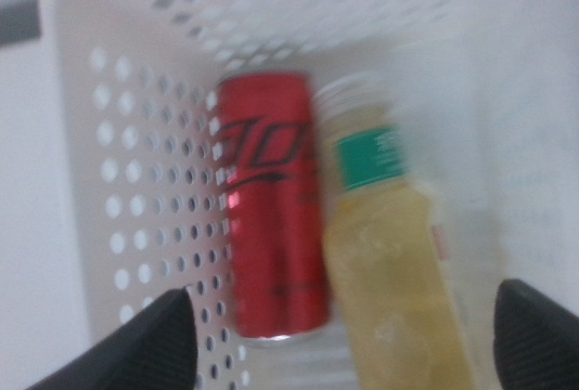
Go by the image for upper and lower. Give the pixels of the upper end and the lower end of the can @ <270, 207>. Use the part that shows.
<258, 72> and <282, 343>
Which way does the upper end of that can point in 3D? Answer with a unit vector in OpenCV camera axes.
(-0.09, -1.00, 0.01)
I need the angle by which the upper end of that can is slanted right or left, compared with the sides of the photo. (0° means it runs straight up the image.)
5° left
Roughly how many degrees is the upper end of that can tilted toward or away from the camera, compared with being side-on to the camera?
0°
